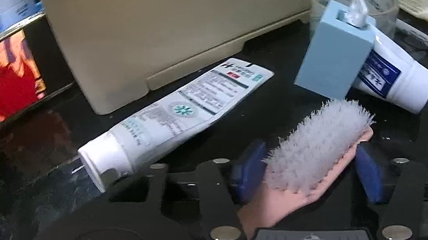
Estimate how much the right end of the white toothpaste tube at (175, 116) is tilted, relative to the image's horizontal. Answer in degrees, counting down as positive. -33
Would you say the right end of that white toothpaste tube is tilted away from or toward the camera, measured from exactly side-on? Away
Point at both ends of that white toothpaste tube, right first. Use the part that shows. (265, 60) and (88, 175)
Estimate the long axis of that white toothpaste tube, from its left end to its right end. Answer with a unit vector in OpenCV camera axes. [0.65, -0.47, 0.60]
